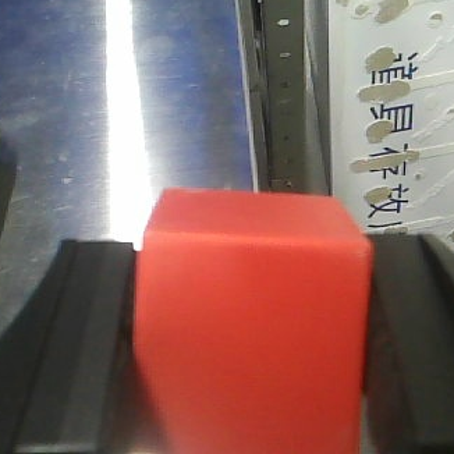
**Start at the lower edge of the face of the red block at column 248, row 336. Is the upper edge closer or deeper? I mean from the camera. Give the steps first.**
Normal (right, down, forward): (0.03, 0.24, -0.97)
Result: Closer

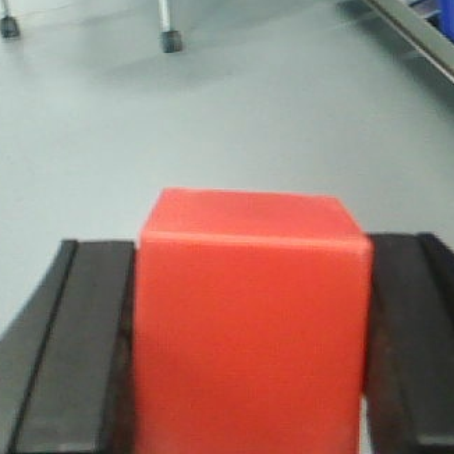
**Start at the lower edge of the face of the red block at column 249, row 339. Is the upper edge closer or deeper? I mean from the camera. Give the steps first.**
Normal (right, down, forward): (0.01, 0.39, -0.92)
Result: Closer

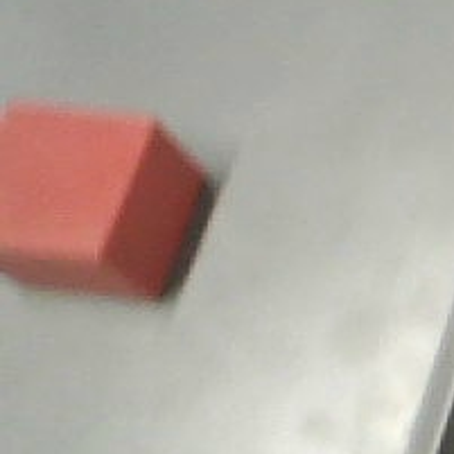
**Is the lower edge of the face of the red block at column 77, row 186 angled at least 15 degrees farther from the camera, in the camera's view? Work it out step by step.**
Normal (right, down, forward): (-0.22, -0.37, -0.90)
Result: No

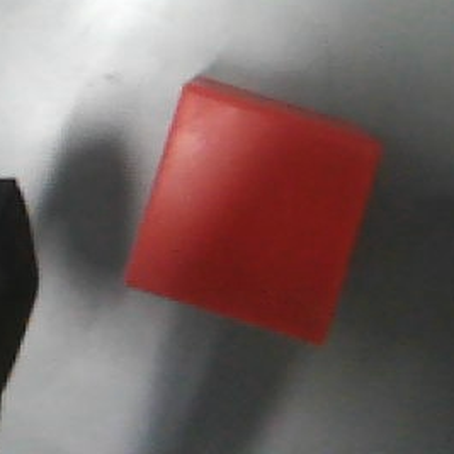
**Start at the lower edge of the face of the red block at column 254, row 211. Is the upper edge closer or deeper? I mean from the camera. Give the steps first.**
Normal (right, down, forward): (-0.07, 0.19, -0.98)
Result: Closer

